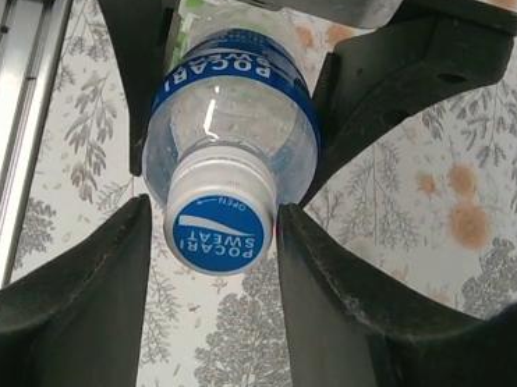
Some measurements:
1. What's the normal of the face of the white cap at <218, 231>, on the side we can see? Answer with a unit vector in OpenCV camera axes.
(-0.01, 0.49, -0.87)
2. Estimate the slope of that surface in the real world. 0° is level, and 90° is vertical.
44 degrees
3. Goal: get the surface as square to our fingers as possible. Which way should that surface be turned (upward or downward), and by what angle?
turn it 26 degrees down
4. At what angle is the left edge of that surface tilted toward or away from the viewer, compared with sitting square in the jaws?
4 degrees away
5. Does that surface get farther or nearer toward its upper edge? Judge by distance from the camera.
nearer
